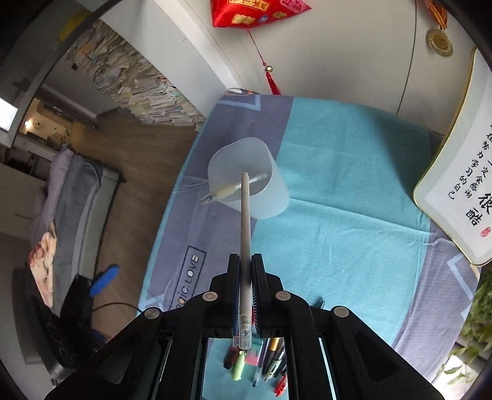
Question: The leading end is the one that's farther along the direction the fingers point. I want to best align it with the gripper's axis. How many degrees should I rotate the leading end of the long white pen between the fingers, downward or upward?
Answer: Turn it downward by 28°.

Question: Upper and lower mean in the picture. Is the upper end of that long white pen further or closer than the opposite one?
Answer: Further.

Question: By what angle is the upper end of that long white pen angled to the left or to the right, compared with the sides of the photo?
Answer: 0°.

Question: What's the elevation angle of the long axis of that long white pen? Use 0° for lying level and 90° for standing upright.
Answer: 31°.

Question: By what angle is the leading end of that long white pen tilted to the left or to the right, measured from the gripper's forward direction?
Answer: To the right by 1°.

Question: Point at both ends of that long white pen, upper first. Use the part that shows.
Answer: column 246, row 172 and column 245, row 349

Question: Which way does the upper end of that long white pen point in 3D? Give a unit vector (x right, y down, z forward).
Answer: [0.00, -0.64, 0.77]

